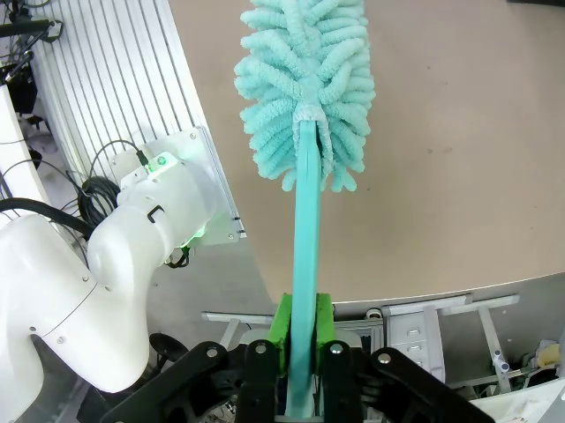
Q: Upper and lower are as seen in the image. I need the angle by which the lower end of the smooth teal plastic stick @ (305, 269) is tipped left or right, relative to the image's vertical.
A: Left by 3°
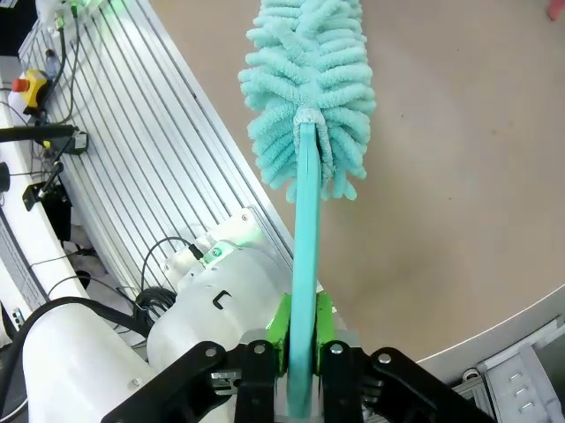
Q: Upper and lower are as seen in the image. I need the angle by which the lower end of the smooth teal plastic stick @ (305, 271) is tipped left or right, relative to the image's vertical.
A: Left by 3°
